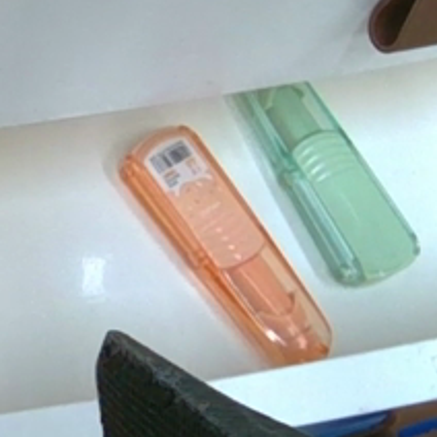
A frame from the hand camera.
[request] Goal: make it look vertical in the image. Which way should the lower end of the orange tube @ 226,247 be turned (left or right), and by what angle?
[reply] Turn it 37° left
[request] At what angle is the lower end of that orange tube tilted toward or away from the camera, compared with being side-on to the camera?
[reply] 3° away
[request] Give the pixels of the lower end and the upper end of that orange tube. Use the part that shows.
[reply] 312,362 and 145,139
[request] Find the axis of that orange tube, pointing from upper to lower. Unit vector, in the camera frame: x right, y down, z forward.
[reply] x=0.58, y=0.82, z=0.03
